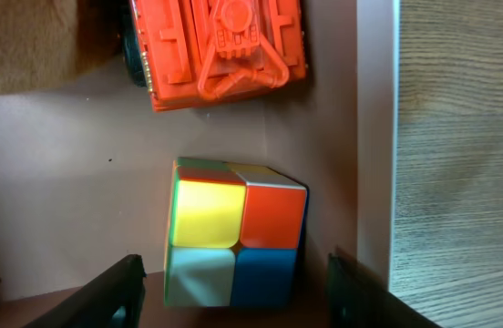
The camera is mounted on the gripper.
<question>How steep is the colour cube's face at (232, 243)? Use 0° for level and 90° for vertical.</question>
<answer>4°</answer>
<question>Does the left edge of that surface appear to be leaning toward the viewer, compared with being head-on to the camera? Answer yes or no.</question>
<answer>yes</answer>
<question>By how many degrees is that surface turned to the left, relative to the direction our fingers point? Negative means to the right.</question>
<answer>-10</answer>
